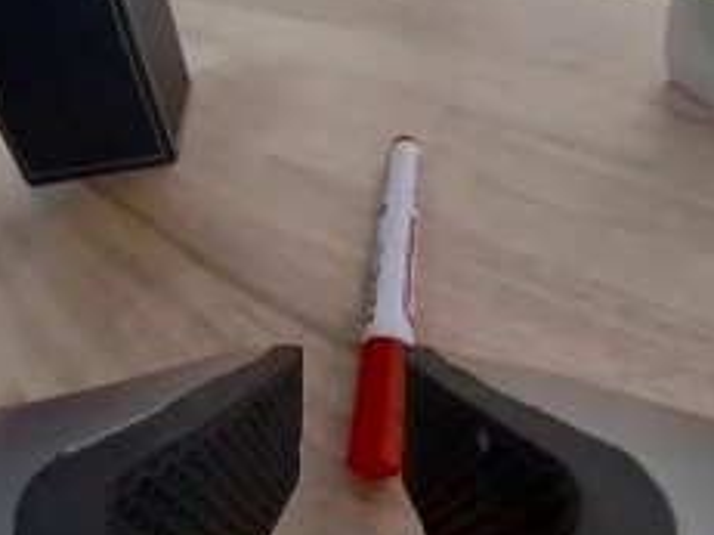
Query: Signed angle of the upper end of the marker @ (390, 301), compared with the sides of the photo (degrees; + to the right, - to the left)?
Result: 6
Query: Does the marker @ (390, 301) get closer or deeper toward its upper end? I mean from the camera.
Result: Deeper.
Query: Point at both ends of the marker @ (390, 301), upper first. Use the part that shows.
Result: (405, 137) and (371, 477)
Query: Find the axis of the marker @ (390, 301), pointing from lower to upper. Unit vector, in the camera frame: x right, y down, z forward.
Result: x=0.13, y=-0.79, z=0.59
